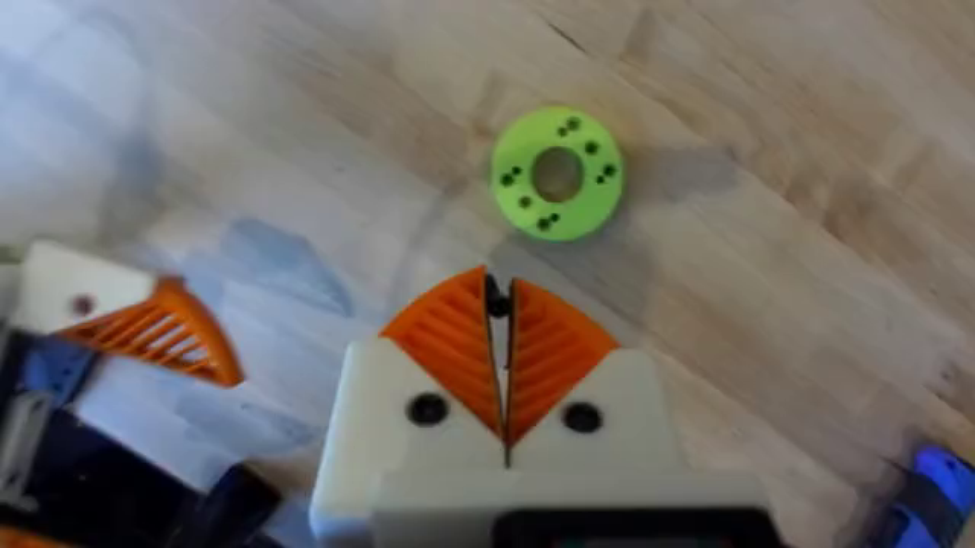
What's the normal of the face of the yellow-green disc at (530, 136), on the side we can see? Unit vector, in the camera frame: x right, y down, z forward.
x=-0.03, y=0.19, z=-0.98

